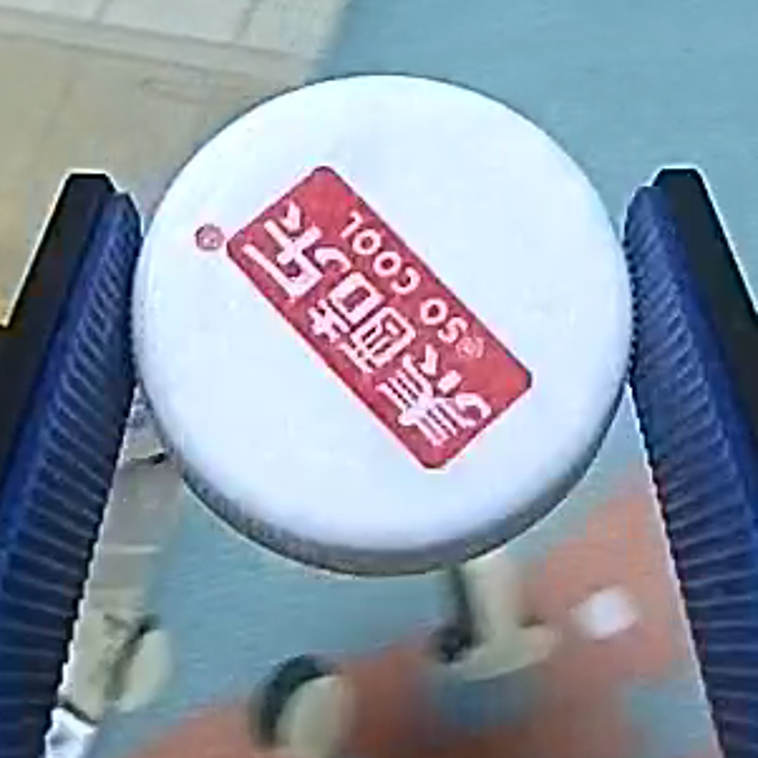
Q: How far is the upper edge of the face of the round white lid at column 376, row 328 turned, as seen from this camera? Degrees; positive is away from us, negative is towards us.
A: 15
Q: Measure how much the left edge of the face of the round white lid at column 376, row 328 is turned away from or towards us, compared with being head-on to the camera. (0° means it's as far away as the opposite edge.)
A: 2° away
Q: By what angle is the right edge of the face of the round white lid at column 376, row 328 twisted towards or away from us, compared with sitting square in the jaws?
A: 2° towards
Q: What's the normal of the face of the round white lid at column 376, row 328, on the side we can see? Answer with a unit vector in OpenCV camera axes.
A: (-0.03, -0.23, -0.97)
